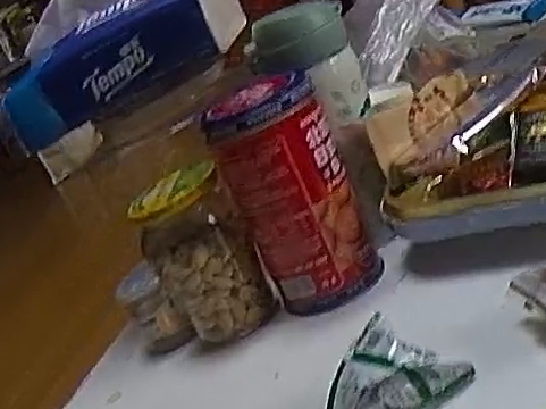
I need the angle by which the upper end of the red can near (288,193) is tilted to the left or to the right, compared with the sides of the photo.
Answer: left by 20 degrees
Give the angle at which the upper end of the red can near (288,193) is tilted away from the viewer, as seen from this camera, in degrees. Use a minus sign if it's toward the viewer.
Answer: -19
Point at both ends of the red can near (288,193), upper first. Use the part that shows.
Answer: (247,78) and (332,308)
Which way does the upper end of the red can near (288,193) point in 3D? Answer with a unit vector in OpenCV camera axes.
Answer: x=-0.37, y=-0.87, z=-0.33
